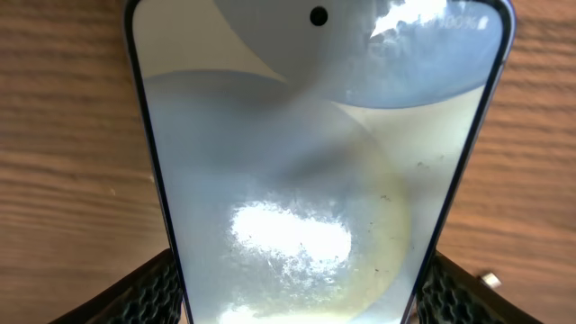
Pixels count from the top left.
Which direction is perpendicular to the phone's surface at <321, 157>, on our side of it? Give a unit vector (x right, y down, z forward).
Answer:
(-0.04, 0.42, -0.91)
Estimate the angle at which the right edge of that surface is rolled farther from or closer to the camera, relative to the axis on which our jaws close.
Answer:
closer by 2°
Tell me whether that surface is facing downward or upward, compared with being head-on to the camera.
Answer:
down
